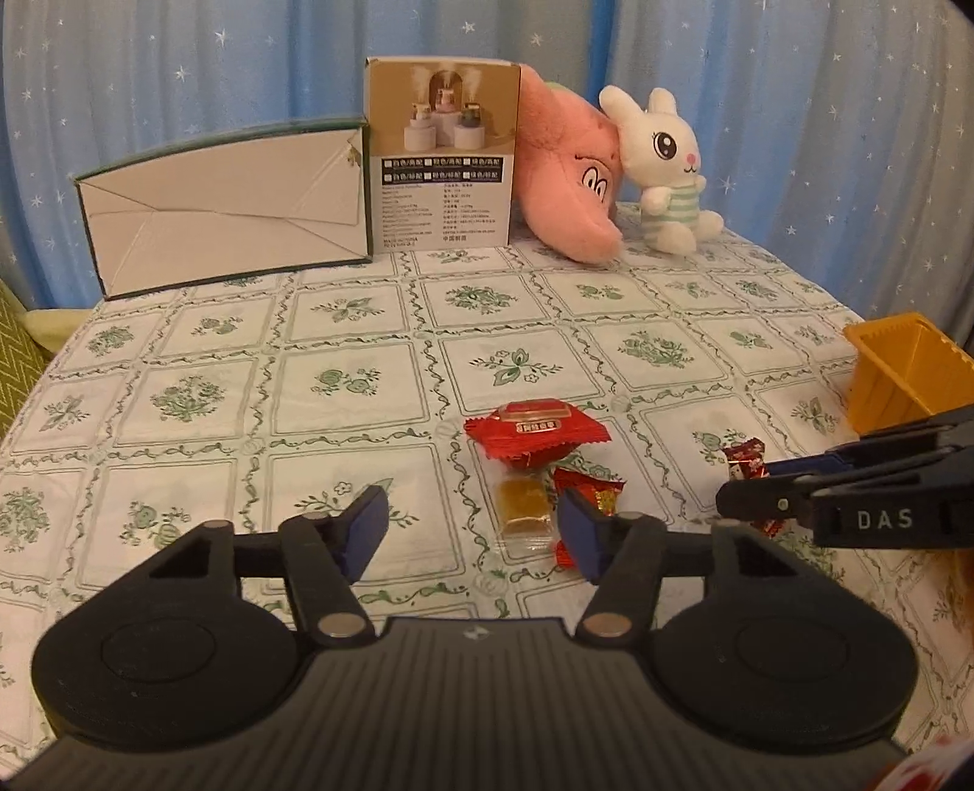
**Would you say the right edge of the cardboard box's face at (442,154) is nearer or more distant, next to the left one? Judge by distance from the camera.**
More distant

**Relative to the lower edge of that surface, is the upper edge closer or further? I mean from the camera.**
Closer

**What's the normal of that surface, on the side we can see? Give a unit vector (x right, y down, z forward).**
[0.27, 0.61, -0.75]

